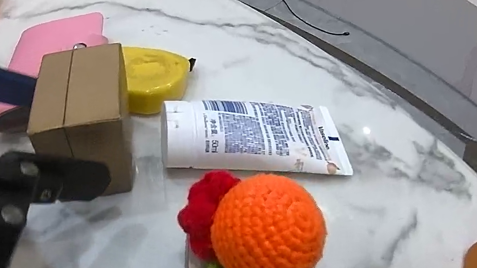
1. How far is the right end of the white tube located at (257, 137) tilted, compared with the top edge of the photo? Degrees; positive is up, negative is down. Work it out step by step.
Ends: right (356, 147); left (159, 132)
Result: -4
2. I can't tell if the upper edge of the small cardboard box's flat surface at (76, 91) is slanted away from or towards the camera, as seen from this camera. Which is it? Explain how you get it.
Normal (right, down, forward): (0.15, -0.64, -0.76)
Result: away from the camera
